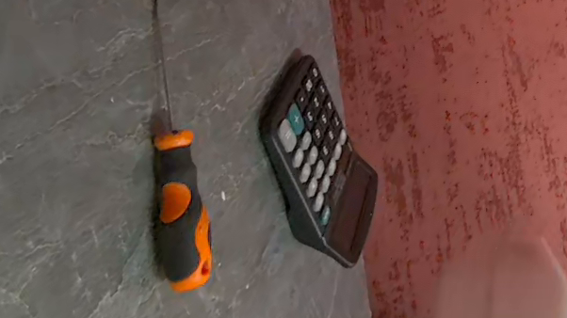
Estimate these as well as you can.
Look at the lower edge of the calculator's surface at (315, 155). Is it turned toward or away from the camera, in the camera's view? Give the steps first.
Normal (right, down, forward): (0.86, -0.20, -0.48)
Result: toward the camera

